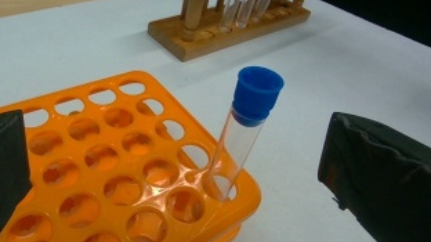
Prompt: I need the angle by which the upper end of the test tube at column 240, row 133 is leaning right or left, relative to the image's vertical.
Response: 22 deg right.

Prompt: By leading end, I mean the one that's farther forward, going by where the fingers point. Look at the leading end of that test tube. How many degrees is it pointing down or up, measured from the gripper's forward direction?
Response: 64 deg down.

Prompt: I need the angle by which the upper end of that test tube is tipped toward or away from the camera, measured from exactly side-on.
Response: 46 deg toward.

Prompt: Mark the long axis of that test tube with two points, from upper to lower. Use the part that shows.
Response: column 266, row 68 and column 214, row 198

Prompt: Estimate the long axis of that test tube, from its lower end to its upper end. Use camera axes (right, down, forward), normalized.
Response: [0.21, -0.70, -0.68]

